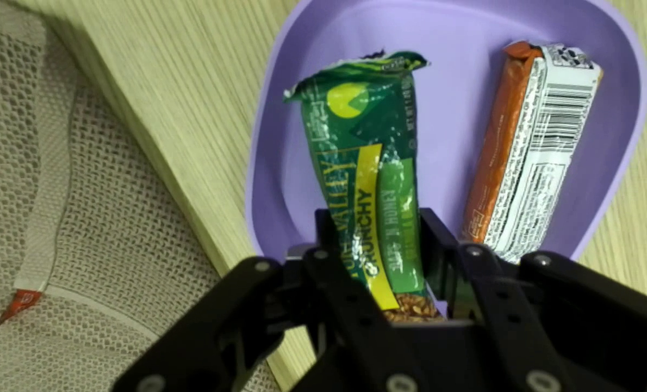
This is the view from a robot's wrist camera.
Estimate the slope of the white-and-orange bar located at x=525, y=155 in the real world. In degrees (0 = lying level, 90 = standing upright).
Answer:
0 degrees.
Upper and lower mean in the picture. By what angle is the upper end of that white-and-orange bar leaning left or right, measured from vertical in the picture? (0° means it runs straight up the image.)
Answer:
Right by 16 degrees.
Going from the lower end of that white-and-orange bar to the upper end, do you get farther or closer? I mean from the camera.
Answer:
Closer.
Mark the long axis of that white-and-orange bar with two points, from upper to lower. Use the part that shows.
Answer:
x=558, y=43 and x=495, y=256
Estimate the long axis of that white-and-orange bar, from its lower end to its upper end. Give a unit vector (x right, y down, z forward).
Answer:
x=0.11, y=-0.93, z=-0.35
